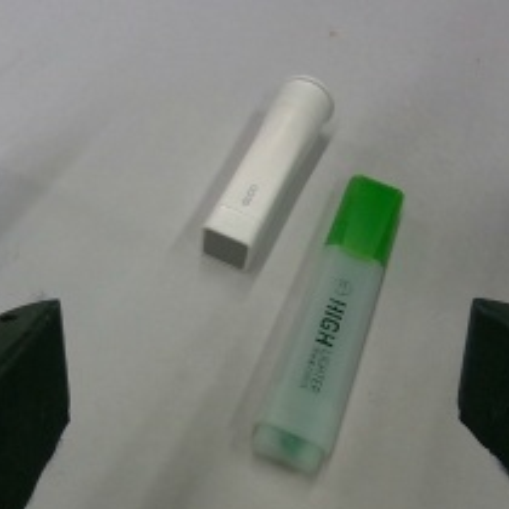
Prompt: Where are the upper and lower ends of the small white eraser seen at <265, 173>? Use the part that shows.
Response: <315, 79> and <218, 260>

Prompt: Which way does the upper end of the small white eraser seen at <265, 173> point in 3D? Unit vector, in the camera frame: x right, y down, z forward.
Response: (0.38, -0.76, 0.52)

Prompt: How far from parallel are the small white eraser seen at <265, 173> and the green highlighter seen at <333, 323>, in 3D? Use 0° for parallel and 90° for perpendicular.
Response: 4 degrees.

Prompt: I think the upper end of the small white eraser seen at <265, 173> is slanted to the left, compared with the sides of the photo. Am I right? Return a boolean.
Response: False

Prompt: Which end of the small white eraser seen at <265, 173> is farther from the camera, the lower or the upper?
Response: The upper end.

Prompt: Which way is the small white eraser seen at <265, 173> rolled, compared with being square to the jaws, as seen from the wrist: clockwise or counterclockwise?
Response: Clockwise.

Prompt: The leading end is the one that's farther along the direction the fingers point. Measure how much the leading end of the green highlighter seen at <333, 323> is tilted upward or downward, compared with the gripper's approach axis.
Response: 39 degrees upward.

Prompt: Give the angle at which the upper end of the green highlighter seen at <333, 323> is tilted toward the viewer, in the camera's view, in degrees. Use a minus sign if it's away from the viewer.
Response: -33

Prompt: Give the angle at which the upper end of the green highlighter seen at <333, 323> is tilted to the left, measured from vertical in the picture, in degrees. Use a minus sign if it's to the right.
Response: -18

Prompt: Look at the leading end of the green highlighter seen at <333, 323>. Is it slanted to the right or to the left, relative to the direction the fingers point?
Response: To the right.

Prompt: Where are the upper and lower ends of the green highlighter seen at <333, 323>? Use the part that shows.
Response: <379, 181> and <286, 464>

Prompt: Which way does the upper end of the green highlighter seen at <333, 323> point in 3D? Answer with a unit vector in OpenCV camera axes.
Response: (0.34, -0.75, 0.57)

